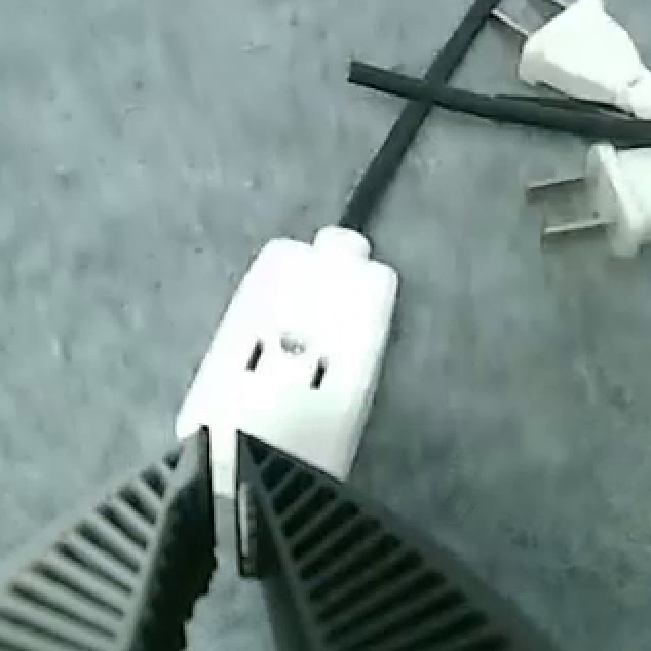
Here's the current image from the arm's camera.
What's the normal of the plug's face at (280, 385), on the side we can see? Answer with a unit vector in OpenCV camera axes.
x=0.03, y=-0.57, z=-0.82

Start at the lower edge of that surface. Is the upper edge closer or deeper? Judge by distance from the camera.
deeper

